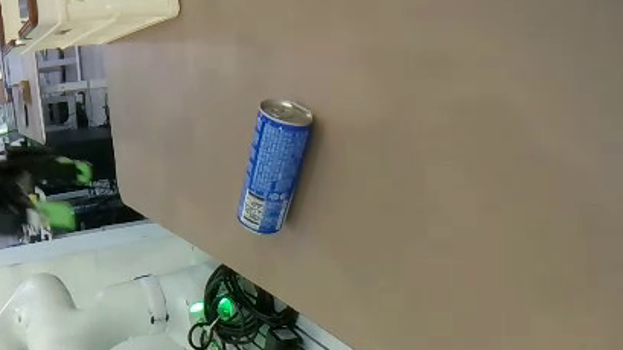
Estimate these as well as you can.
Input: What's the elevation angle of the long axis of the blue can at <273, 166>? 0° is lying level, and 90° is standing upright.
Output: 2 degrees.
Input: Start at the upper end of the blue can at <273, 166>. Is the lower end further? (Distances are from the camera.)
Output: Yep.
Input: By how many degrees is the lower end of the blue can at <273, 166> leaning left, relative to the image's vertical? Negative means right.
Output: 14
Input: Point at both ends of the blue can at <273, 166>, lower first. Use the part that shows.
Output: <256, 232> and <289, 100>
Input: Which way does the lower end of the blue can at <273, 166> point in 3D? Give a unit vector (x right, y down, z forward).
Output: (-0.26, 0.85, 0.45)
